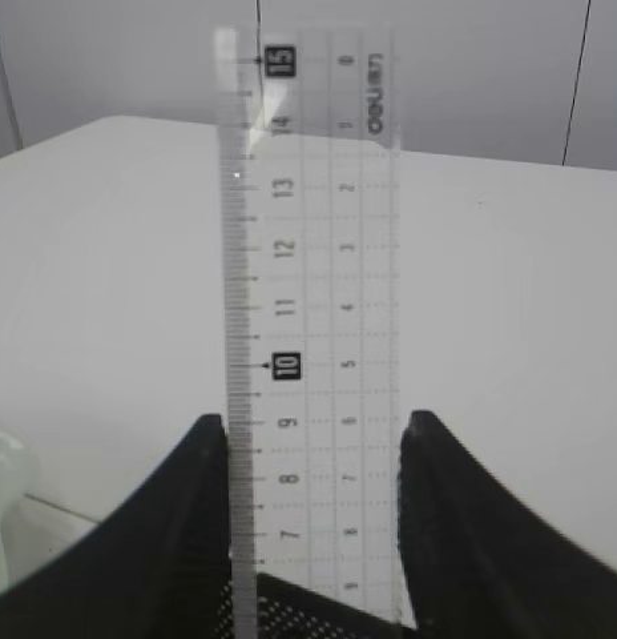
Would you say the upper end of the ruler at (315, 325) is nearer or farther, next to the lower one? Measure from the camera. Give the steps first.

Ends: upper (315, 28); lower (313, 637)
Axis, lower to upper (right, down, forward): (0.00, -0.98, -0.18)
Result: Nearer

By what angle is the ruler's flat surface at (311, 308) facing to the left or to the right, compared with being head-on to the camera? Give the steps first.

Normal (right, down, forward): (0.04, 0.18, -0.98)
Result: 3 degrees to the right

